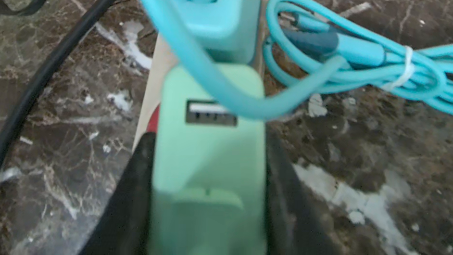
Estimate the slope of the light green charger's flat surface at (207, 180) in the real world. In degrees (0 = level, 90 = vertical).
8 deg
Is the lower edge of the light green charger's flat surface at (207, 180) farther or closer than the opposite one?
farther
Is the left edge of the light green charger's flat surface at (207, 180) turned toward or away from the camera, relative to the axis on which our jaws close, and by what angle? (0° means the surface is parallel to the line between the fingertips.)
1 deg away
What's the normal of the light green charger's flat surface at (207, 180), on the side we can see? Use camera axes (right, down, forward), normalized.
(0.04, 0.10, -0.99)
